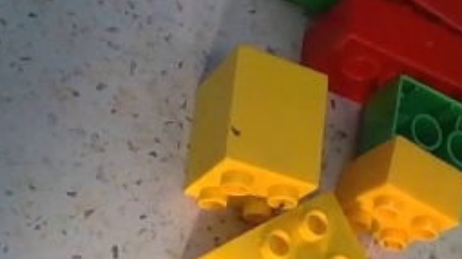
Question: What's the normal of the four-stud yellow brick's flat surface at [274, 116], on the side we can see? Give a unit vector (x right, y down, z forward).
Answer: x=0.43, y=-0.37, z=-0.83

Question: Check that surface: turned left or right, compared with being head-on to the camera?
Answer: right

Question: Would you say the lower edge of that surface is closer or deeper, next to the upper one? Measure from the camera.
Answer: closer

